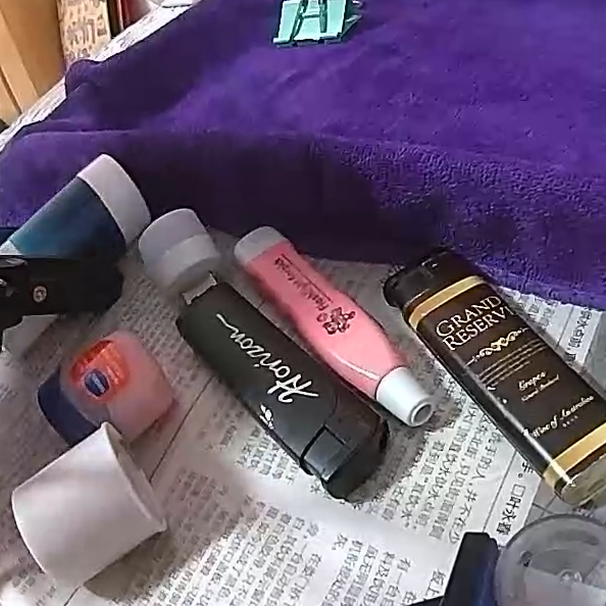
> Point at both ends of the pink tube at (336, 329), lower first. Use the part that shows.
(430, 423) and (245, 233)
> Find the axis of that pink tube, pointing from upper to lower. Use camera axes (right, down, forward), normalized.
(0.50, 0.51, -0.70)
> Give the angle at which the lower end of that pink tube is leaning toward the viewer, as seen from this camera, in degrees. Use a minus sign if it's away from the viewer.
43
